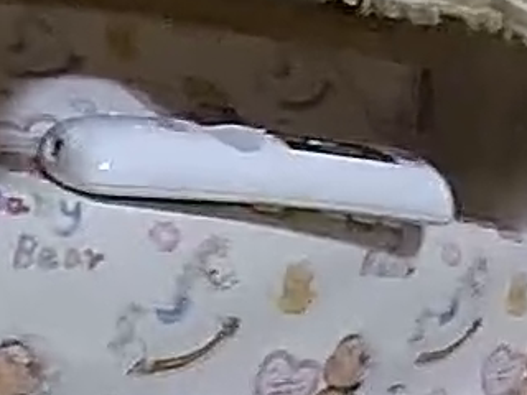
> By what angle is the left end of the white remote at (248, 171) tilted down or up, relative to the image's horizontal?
up by 7°
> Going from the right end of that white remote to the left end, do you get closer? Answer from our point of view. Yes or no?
yes
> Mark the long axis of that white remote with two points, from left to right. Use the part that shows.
(35, 152) and (458, 204)
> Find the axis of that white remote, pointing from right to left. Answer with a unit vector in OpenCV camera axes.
(-0.88, -0.08, -0.46)
